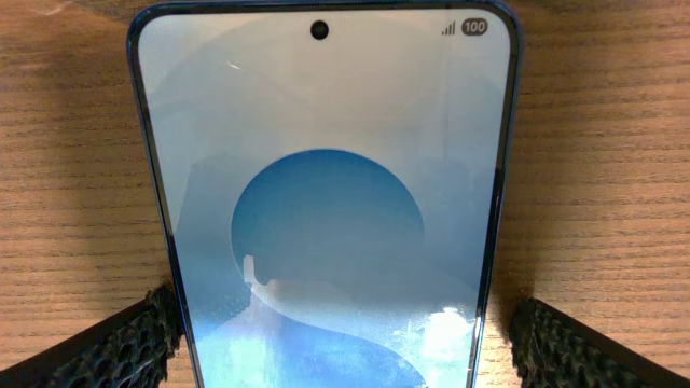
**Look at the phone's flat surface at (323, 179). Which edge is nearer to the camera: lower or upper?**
upper

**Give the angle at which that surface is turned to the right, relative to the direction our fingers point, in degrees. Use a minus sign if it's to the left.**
-1

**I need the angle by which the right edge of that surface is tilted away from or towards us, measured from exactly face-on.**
5 deg towards

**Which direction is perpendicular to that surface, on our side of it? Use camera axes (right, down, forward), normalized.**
[-0.02, 0.32, -0.95]

